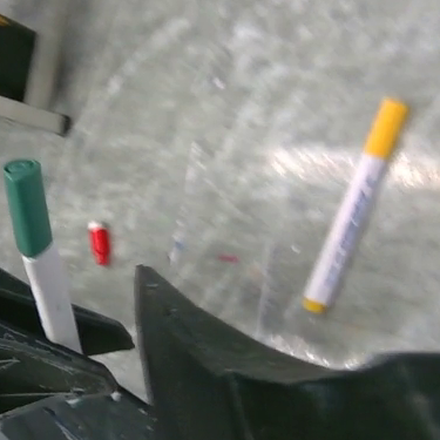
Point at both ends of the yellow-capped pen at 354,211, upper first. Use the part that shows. 396,100 and 314,313
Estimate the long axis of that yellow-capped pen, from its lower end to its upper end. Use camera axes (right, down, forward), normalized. x=0.30, y=-0.95, z=-0.11
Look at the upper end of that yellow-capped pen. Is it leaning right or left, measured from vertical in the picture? right
